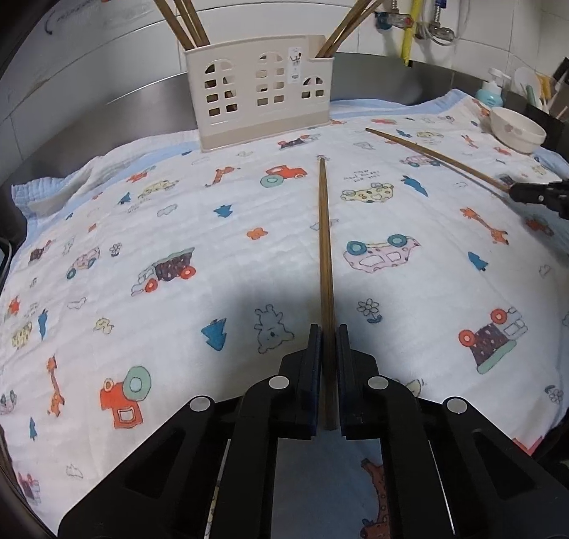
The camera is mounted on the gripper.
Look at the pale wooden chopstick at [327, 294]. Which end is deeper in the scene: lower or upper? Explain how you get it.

Ends: upper [322, 157]; lower [332, 429]
Axis, lower to upper (right, down, forward): (0.07, -0.77, 0.64)
Result: the upper end

